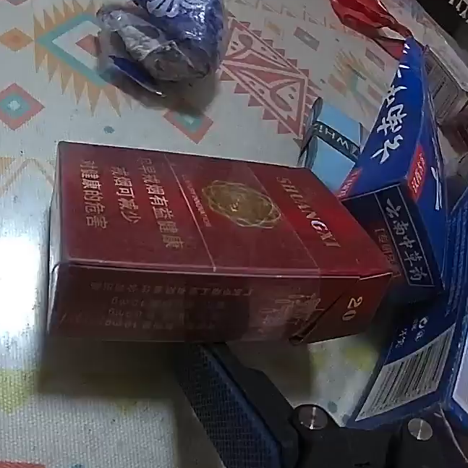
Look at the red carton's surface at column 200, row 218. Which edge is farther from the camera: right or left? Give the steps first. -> Normal (right, down, forward): [0.32, -0.79, -0.52]
Result: the right edge
